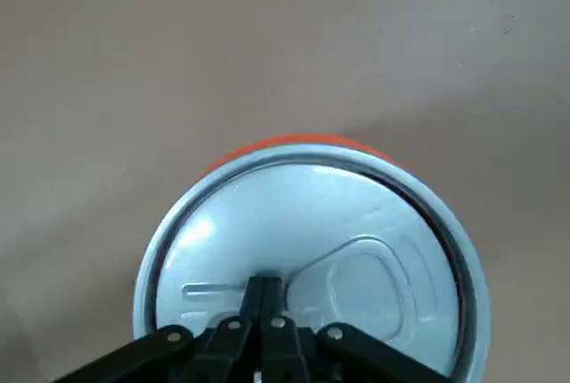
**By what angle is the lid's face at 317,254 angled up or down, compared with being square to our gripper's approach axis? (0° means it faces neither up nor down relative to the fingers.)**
5° up

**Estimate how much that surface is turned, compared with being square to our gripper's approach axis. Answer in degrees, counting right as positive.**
-4

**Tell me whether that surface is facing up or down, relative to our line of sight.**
Down

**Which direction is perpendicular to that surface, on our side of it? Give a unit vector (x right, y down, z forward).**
[-0.08, 0.08, -0.99]

